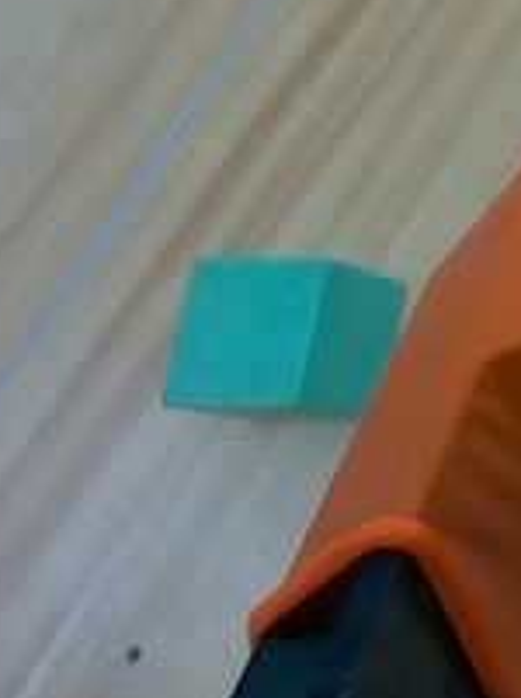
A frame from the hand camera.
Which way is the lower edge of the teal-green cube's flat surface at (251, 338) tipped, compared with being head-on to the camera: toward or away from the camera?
Toward the camera.
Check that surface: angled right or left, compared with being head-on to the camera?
Left.
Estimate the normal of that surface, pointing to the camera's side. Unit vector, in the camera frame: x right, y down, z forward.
x=-0.56, y=-0.17, z=-0.81
